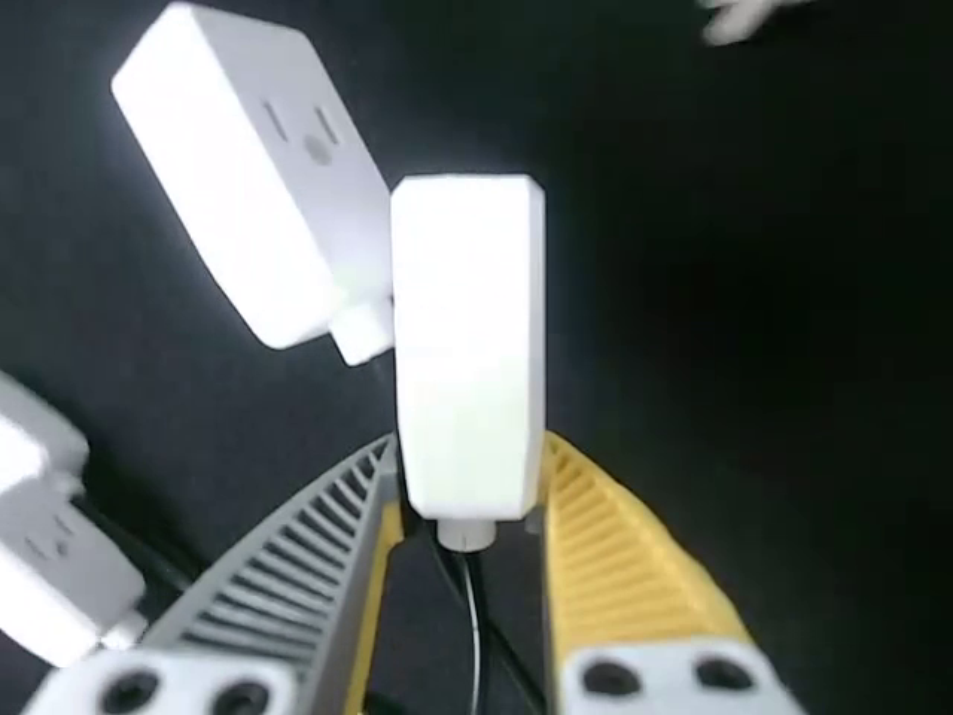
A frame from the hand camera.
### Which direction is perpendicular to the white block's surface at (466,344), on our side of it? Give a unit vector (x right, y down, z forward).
[-0.08, 0.19, -0.98]

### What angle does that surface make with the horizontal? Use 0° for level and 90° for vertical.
15 degrees

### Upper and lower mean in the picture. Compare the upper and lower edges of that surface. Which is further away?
The lower edge

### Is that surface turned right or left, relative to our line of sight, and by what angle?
6 degrees left

